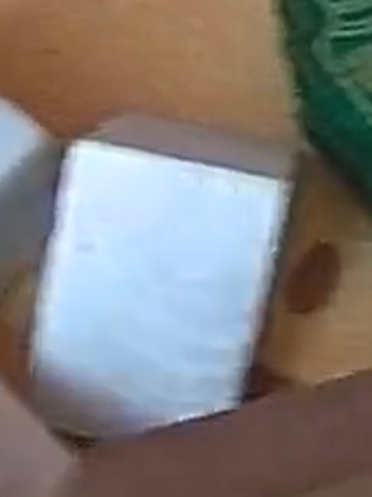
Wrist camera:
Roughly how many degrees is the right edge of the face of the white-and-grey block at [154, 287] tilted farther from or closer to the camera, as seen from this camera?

8° closer

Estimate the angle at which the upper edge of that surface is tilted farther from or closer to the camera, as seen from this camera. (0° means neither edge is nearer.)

12° closer

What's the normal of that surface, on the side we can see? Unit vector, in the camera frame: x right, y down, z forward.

[-0.11, 0.18, -0.98]

